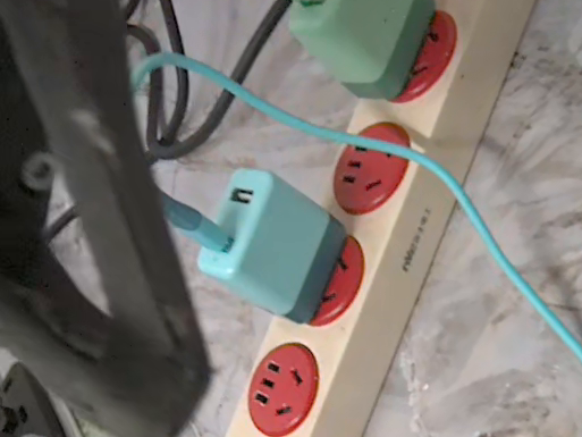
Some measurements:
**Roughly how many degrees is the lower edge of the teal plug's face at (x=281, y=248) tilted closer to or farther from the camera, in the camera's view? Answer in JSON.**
{"direction": "farther", "degrees": 8}

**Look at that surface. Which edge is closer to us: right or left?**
Left

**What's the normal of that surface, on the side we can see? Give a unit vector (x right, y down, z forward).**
x=0.62, y=0.09, z=-0.78

